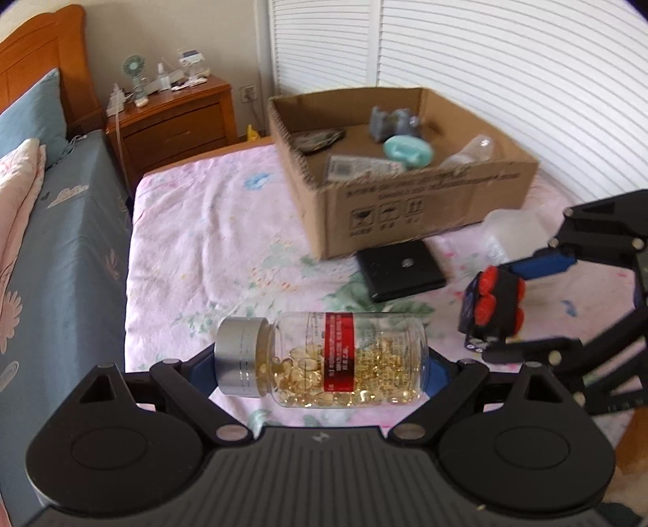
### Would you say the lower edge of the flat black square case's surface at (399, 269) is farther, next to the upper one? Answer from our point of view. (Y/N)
N

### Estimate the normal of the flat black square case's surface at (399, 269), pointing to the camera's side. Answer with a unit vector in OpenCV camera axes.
(-0.01, -0.65, -0.76)

